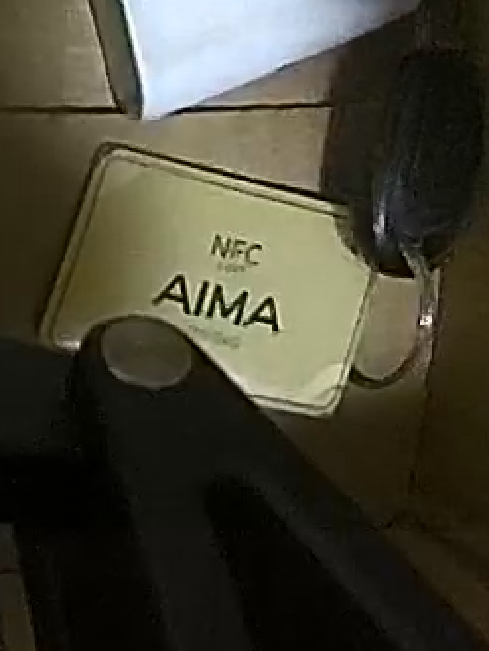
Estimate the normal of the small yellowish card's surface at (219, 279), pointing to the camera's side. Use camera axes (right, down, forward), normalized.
x=0.40, y=0.13, z=-0.91

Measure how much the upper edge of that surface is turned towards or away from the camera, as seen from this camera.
6° towards

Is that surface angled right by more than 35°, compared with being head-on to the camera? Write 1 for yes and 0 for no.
0

